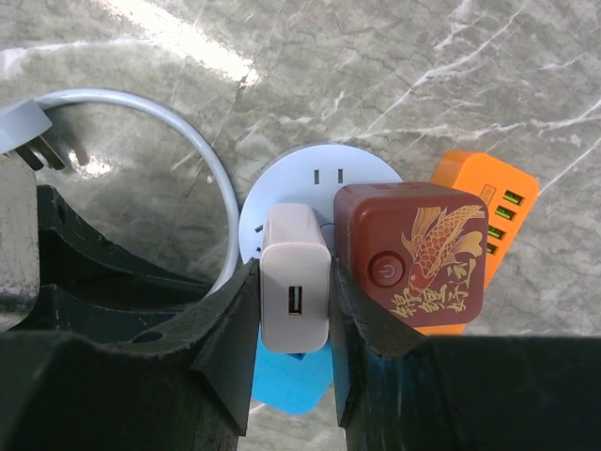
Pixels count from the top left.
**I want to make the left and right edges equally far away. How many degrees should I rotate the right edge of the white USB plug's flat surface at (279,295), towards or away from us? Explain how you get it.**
Normal (right, down, forward): x=0.09, y=0.22, z=-0.97
Result: turn it towards us by 2°

